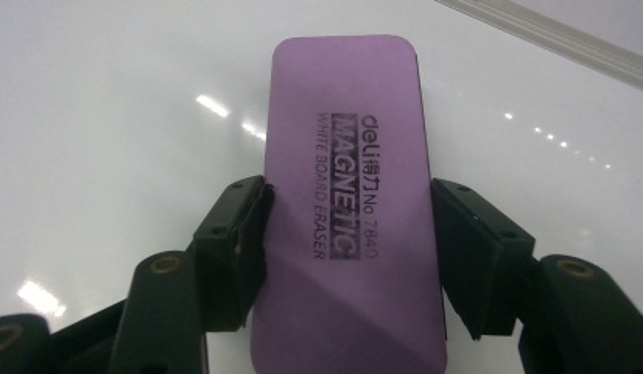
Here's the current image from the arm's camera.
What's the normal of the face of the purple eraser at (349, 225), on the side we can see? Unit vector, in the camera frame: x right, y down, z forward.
(-0.03, -0.31, -0.95)

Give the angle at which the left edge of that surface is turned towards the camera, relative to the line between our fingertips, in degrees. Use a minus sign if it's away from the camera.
-4

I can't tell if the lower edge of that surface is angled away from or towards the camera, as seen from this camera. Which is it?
Towards.

